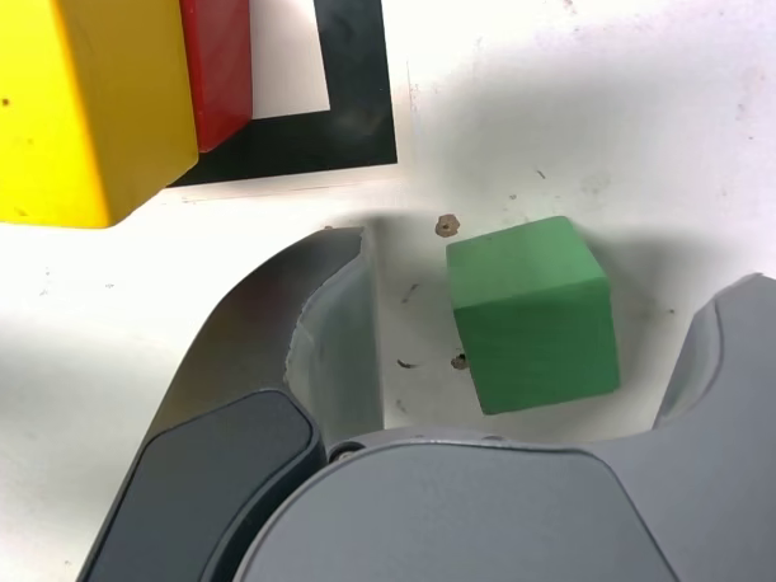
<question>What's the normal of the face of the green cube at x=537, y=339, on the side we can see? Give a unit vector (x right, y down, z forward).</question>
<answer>(-0.06, 0.48, -0.87)</answer>
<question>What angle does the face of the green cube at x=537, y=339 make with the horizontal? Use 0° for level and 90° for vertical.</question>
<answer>2°</answer>
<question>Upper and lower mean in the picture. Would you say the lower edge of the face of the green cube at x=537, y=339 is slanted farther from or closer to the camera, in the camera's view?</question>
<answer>farther</answer>
